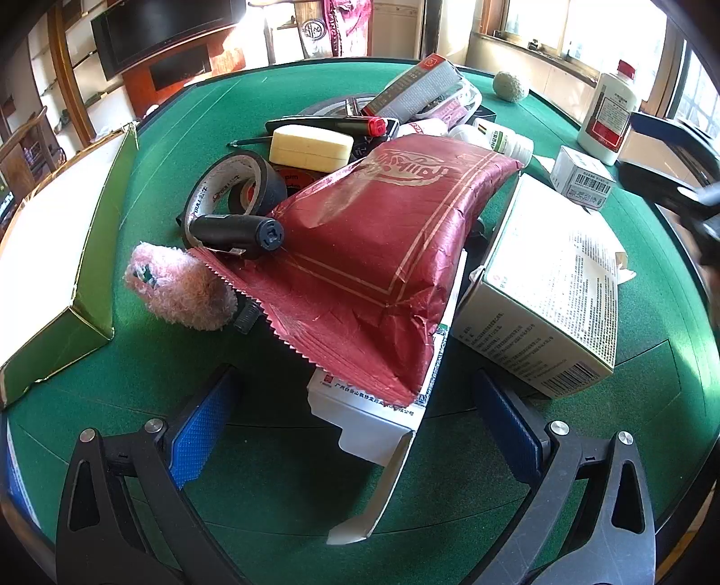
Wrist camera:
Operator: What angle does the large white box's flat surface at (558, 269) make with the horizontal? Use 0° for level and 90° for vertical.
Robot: 1°.
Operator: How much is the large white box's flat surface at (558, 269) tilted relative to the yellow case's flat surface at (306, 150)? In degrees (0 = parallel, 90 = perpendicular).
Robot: 61°.
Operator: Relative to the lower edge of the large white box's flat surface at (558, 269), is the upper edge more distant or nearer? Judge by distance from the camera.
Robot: More distant.
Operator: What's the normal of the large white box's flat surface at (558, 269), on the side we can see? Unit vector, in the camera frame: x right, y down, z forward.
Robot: x=0.01, y=-0.52, z=-0.85
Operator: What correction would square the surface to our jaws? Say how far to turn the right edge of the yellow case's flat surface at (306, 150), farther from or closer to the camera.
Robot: Turn it 9° farther from the camera.
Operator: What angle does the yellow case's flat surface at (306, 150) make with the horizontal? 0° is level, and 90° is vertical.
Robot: 63°.
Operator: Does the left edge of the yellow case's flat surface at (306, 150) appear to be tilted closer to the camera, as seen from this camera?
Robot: No.
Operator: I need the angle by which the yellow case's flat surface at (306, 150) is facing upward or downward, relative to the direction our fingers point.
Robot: 15° downward.
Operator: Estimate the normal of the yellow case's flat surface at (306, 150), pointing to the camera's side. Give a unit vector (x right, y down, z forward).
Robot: x=-0.14, y=0.49, z=-0.86
